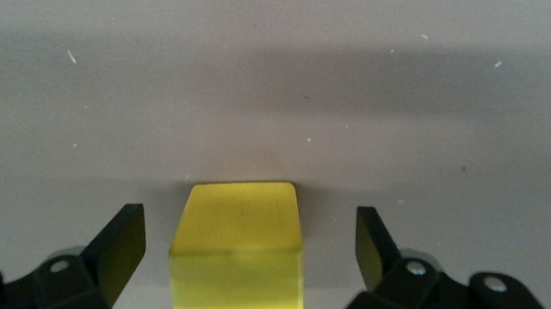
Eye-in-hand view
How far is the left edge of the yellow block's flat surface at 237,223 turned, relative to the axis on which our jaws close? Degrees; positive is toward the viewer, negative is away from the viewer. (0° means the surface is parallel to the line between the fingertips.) -2
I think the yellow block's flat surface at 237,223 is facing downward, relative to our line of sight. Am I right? No.
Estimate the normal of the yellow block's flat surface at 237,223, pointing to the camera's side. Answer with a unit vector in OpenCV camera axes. [-0.04, -0.91, -0.42]
